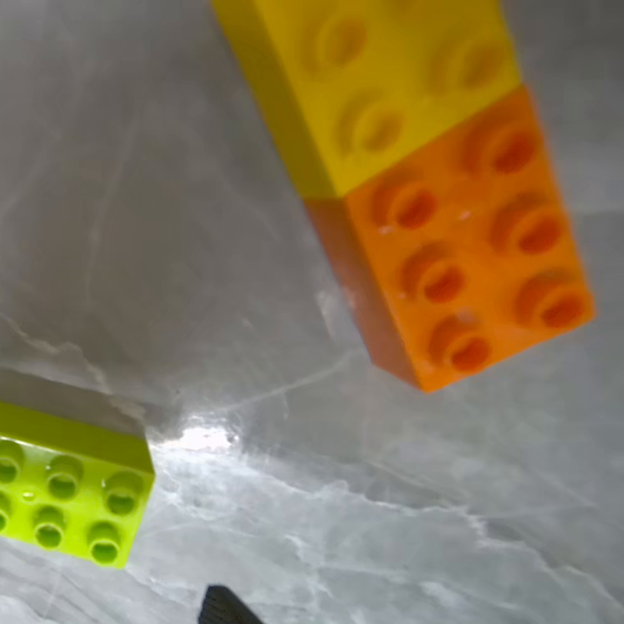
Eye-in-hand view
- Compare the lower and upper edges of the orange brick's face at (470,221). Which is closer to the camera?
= the upper edge
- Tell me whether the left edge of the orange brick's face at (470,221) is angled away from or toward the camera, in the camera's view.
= toward the camera
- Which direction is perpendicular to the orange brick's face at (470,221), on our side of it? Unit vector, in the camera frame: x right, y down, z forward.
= (0.40, 0.26, -0.88)
